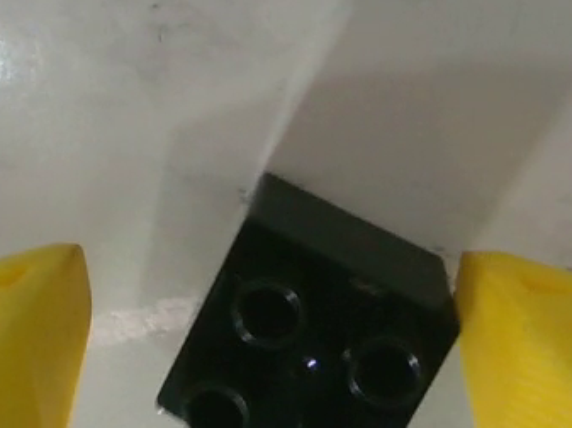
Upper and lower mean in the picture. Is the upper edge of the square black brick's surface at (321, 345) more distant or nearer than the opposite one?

Nearer

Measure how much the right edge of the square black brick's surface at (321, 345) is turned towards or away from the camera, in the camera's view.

8 degrees towards the camera

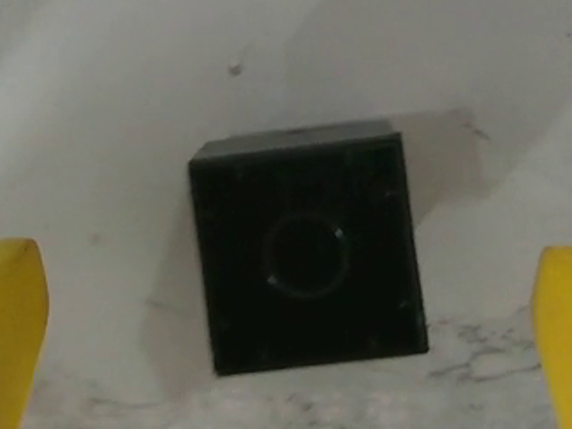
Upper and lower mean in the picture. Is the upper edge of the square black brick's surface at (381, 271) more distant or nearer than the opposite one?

Nearer

